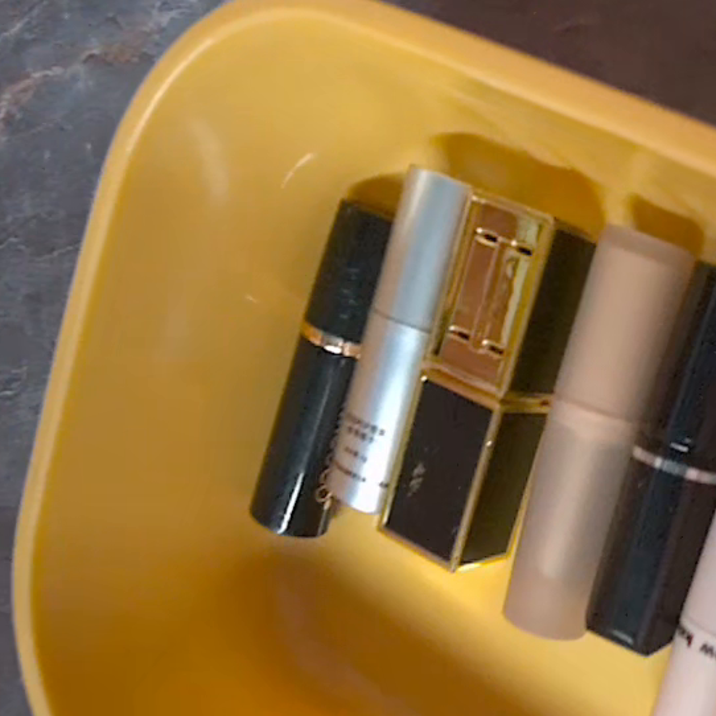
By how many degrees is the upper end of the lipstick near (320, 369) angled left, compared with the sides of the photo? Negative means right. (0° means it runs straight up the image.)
-16
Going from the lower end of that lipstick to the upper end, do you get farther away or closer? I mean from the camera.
closer
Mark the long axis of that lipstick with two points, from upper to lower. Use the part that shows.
(366, 206) and (274, 533)
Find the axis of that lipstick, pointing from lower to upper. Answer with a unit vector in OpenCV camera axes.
(0.29, -0.94, -0.20)
